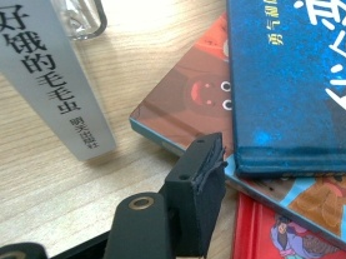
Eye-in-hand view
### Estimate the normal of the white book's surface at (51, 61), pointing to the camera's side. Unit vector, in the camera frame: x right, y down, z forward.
x=0.37, y=0.81, z=-0.45

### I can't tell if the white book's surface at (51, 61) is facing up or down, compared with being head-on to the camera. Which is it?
Down

